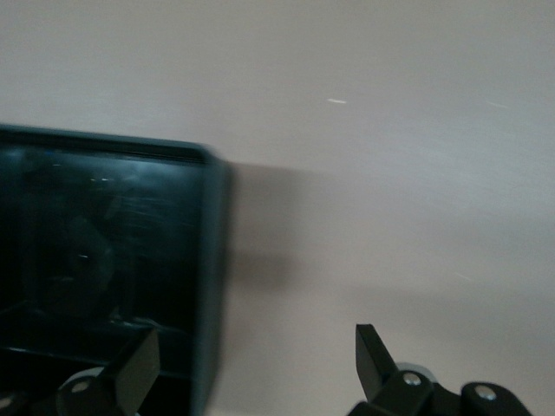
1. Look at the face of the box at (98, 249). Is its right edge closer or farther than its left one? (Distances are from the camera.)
closer
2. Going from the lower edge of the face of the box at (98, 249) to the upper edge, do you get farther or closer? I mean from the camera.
closer
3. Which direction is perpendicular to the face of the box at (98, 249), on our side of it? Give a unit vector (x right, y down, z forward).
[-0.08, 0.13, -0.99]
